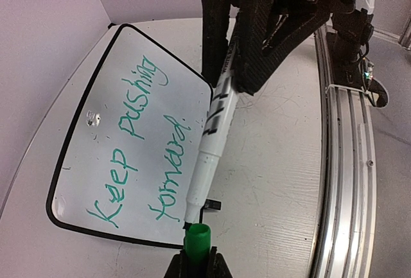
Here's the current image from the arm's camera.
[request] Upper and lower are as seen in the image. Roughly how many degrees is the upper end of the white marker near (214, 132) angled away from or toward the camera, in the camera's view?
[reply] 0 degrees.
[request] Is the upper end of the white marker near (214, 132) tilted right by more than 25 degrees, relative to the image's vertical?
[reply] Nope.
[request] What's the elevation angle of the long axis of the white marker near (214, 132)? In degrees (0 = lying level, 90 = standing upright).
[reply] 28 degrees.
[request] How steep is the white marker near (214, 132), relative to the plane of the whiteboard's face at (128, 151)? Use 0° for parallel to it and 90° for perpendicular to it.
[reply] 27 degrees.
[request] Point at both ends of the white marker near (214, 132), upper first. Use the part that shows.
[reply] (236, 40) and (191, 223)
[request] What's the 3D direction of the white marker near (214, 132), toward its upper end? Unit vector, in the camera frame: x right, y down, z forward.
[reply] (0.24, -0.97, -0.03)
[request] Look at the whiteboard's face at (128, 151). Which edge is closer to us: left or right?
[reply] Left.
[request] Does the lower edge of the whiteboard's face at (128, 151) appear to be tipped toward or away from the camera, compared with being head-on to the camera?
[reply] Toward.
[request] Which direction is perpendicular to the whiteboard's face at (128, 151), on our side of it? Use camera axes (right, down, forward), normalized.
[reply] (0.73, -0.26, -0.63)
